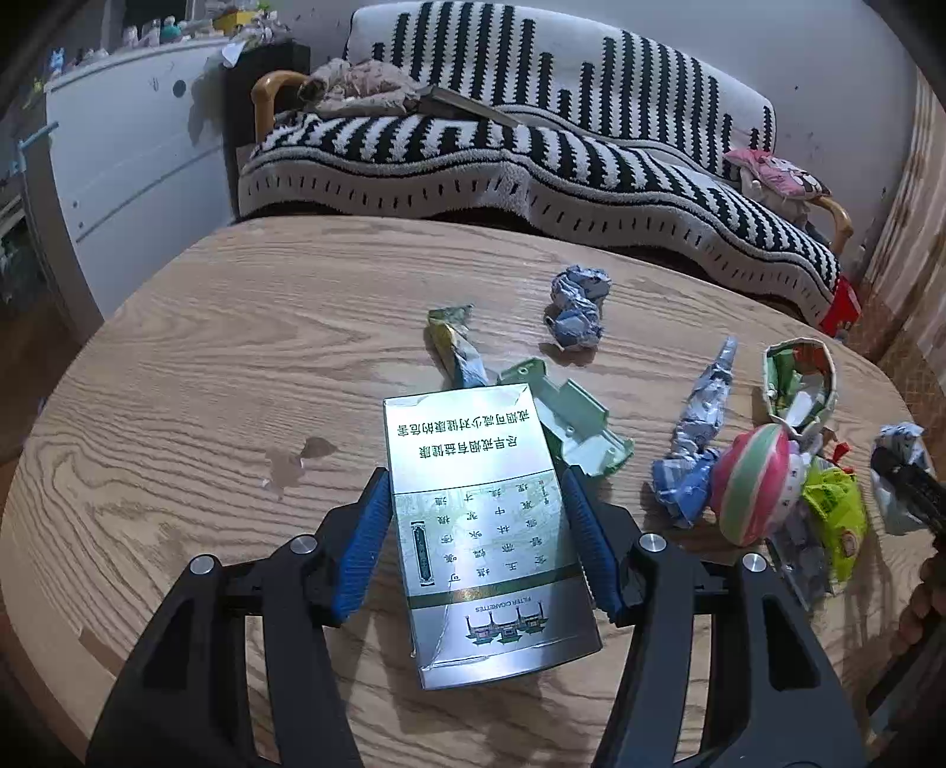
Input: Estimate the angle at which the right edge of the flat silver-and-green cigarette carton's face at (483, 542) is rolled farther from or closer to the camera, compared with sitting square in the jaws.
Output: 3 deg farther
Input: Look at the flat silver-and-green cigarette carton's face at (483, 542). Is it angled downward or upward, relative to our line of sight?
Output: Up
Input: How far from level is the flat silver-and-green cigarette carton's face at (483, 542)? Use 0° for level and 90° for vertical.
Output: 5 deg
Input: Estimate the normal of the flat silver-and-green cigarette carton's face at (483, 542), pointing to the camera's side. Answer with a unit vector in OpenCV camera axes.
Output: [0.06, -0.59, -0.81]
